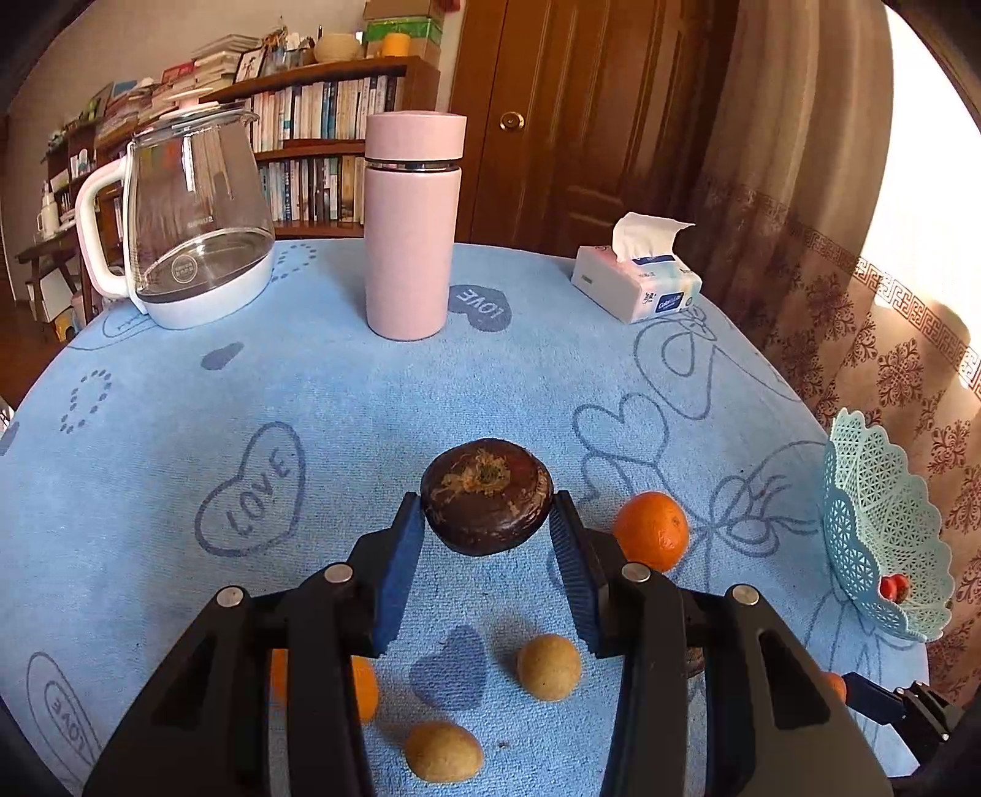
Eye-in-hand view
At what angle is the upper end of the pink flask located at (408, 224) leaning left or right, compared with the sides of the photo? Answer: 3° right
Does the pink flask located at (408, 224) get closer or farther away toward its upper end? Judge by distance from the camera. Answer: closer
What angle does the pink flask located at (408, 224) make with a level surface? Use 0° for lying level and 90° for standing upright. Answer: 89°
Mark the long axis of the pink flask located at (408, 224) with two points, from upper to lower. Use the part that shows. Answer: (416, 111) and (406, 340)
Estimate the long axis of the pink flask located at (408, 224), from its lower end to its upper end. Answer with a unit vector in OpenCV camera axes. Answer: x=0.13, y=-0.72, z=-0.68
